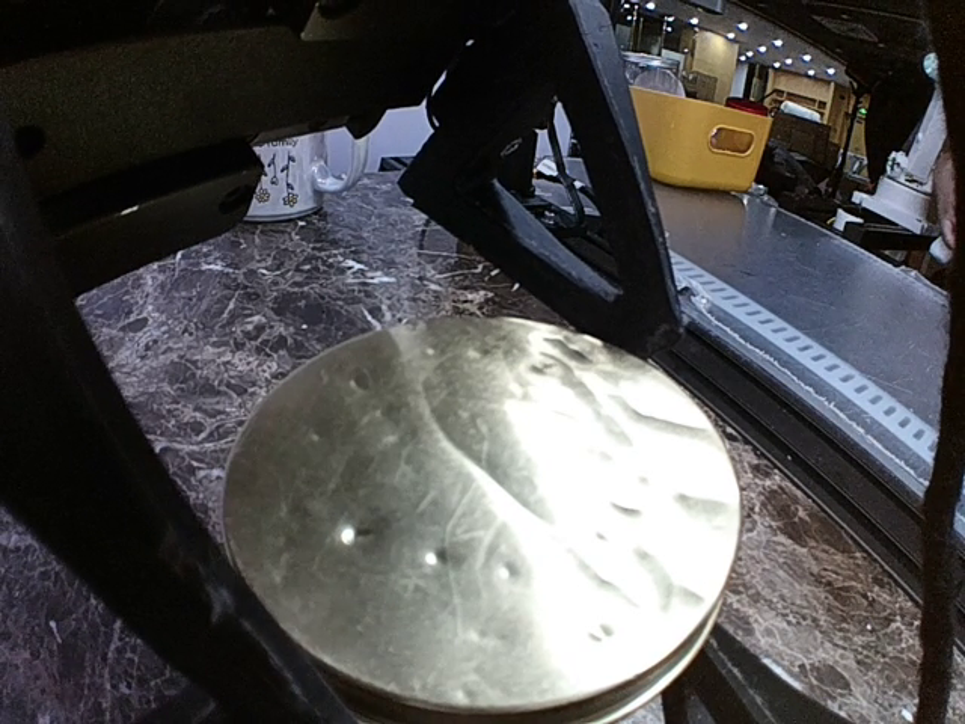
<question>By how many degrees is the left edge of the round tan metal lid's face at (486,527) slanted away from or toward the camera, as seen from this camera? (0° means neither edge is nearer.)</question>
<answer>toward the camera by 3°</answer>
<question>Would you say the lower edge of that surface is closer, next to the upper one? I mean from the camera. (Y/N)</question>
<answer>Y</answer>
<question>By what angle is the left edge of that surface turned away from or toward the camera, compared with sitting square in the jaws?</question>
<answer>toward the camera by 3°</answer>
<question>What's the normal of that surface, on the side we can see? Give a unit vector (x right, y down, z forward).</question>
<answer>[0.04, -0.80, -0.61]</answer>
